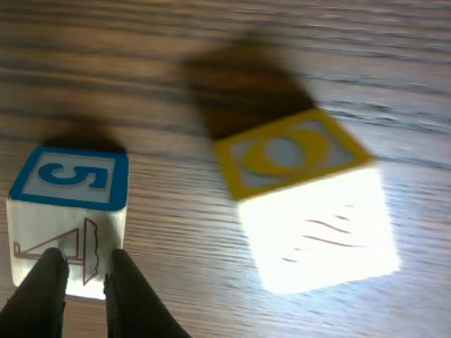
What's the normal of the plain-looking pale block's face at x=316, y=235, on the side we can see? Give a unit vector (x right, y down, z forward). x=0.13, y=0.48, z=-0.87
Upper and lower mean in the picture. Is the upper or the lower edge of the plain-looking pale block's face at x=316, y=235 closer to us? Upper.
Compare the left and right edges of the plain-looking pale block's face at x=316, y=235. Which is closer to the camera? Left.
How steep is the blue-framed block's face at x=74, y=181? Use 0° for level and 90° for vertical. 87 deg.
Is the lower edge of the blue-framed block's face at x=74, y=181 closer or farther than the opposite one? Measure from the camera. Closer.
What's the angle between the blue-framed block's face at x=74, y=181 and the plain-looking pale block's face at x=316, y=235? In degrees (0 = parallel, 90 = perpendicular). 86 deg.
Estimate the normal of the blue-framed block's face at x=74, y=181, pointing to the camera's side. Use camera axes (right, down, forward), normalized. x=0.21, y=-0.84, z=-0.51
